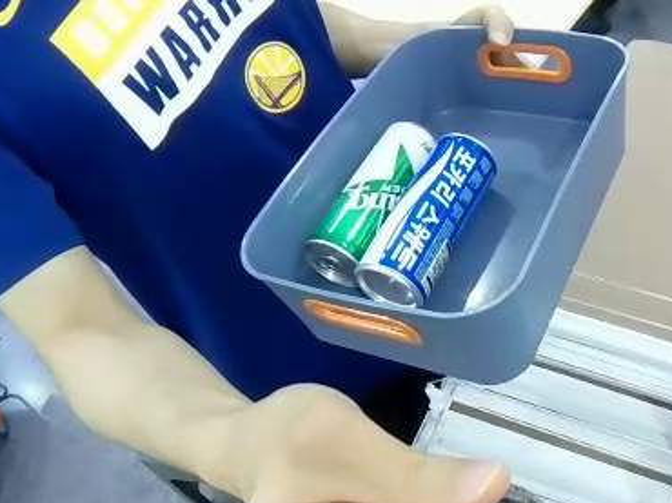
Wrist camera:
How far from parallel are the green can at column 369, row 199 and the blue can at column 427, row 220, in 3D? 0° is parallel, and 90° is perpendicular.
3 deg

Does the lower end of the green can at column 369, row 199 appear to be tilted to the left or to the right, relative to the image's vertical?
left

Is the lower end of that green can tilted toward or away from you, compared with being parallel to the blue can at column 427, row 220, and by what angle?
2 deg away

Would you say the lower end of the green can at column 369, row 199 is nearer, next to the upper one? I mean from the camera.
yes

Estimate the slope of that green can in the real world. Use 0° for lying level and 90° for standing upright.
0 deg

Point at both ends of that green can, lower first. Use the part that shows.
column 320, row 274 and column 420, row 126

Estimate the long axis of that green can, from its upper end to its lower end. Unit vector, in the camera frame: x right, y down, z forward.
x=-0.49, y=0.78, z=-0.39

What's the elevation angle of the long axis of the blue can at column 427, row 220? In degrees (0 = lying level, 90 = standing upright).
2 deg

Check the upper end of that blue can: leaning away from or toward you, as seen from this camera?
away

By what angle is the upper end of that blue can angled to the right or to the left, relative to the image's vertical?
33 deg right

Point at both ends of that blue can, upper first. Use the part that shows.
column 480, row 141 and column 377, row 300

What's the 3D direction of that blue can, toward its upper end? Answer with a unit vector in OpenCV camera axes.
x=0.50, y=-0.75, z=0.43

